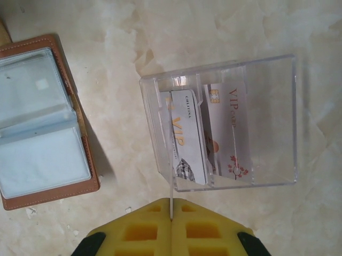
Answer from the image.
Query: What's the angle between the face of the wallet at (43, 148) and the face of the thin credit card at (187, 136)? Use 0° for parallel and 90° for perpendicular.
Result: 45°
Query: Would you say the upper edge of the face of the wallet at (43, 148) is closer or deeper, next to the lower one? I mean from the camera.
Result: closer
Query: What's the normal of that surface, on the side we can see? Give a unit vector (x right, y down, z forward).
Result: x=0.02, y=0.18, z=-0.98
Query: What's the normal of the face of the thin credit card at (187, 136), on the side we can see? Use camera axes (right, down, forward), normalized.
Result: x=-0.68, y=0.31, z=-0.67
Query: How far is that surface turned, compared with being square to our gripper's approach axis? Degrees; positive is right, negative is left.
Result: -43
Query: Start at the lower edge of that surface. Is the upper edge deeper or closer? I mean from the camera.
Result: closer
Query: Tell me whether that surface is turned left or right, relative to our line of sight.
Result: left
